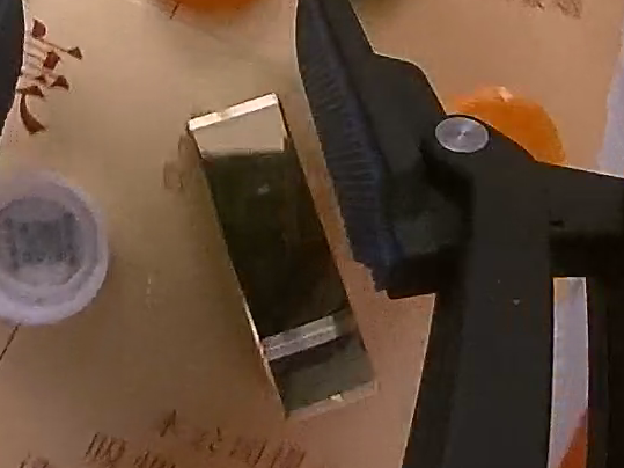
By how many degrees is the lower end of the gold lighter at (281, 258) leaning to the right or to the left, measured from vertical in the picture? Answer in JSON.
{"direction": "right", "degrees": 19}
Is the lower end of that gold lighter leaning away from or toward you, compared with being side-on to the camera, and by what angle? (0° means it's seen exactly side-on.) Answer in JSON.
{"direction": "away", "degrees": 8}
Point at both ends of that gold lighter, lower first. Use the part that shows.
(332, 407) and (230, 106)
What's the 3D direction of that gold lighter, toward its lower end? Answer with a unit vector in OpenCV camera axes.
[0.32, 0.94, 0.11]
